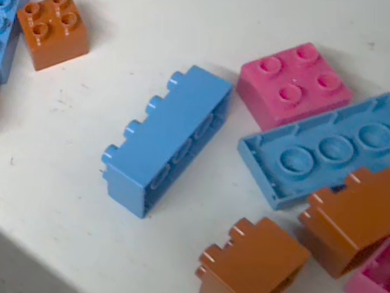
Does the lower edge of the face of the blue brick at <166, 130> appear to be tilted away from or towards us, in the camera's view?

Towards us.

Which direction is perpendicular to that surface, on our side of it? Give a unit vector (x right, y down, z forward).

[0.08, -0.50, -0.86]

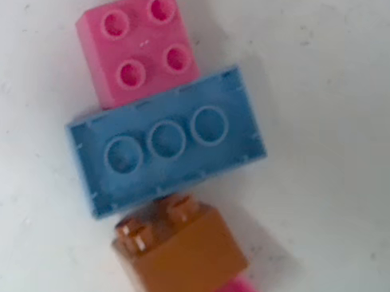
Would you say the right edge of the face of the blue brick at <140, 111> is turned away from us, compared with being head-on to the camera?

Yes.

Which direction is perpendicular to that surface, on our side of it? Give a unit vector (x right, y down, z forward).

[0.32, -0.03, -0.95]

